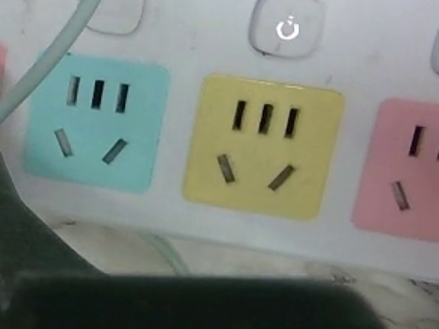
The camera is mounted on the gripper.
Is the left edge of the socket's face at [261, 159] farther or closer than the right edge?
Closer
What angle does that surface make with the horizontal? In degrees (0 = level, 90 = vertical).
4°
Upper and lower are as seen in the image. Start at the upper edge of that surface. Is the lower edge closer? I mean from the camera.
No
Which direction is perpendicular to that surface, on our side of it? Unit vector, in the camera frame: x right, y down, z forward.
[0.26, 0.27, -0.93]
